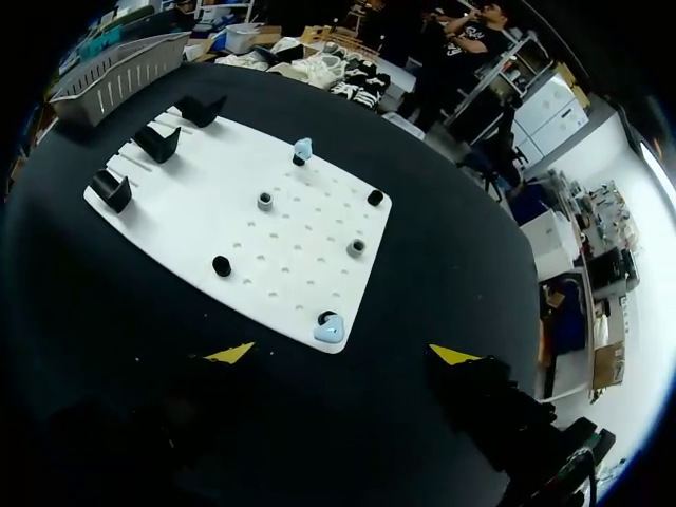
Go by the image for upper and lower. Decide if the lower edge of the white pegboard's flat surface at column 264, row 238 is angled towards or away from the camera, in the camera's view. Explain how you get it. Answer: Normal (right, down, forward): [0.34, -0.37, -0.87]
Result: Towards the camera
